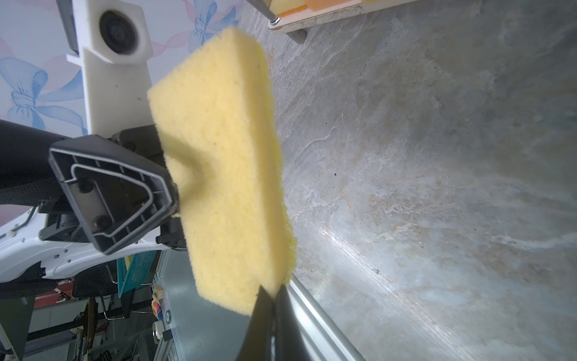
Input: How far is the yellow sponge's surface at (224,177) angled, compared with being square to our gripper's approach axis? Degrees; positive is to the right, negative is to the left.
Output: -34
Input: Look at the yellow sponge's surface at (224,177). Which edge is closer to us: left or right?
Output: right
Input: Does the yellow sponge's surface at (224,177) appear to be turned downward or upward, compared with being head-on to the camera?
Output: down
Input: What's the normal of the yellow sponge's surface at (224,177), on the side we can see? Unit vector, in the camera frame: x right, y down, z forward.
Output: x=-0.47, y=0.20, z=-0.86
